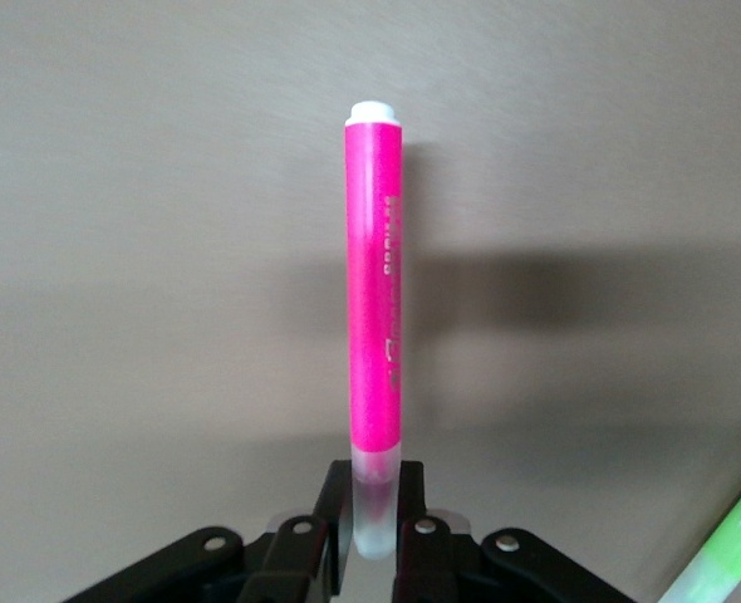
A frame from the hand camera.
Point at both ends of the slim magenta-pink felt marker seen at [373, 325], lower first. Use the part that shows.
[378, 557] and [369, 101]
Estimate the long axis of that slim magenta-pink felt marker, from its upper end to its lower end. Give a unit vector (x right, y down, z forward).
(0.02, 0.97, 0.23)
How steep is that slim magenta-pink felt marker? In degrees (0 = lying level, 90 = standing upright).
2 degrees.
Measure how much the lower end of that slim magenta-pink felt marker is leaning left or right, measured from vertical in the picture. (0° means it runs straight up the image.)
1 degree right.
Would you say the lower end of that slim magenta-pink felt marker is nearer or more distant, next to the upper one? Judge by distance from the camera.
More distant.
